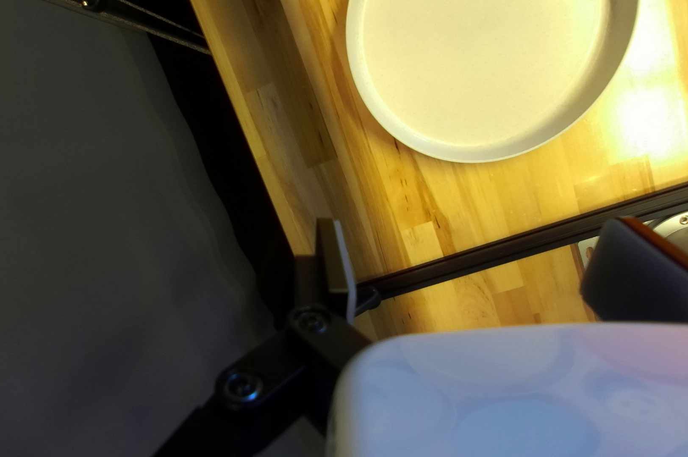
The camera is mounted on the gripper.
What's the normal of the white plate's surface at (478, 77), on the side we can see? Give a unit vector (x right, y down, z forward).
(0.00, 0.25, -0.97)
